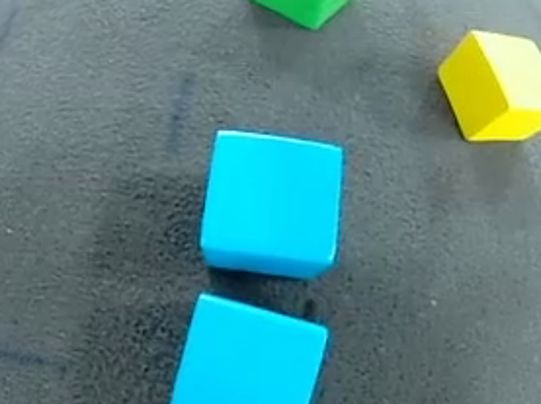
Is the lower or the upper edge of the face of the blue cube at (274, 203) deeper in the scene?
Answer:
Upper
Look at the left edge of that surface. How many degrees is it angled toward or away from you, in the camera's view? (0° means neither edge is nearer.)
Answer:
7° toward
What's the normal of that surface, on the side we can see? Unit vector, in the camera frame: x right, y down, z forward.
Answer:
(0.11, -0.28, -0.95)
